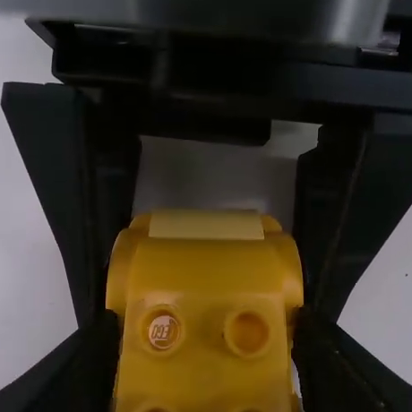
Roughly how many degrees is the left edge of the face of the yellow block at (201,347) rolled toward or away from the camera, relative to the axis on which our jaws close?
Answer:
1° toward the camera
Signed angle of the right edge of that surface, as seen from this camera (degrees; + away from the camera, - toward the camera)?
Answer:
0
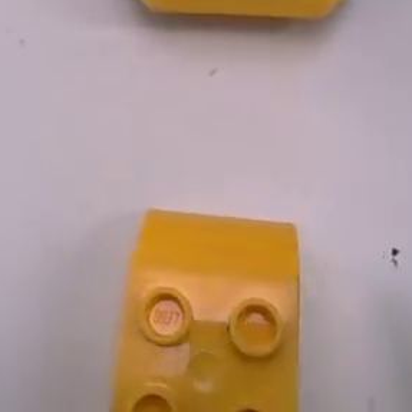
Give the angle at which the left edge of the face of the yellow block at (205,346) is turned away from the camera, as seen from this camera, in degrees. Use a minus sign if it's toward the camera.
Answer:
1
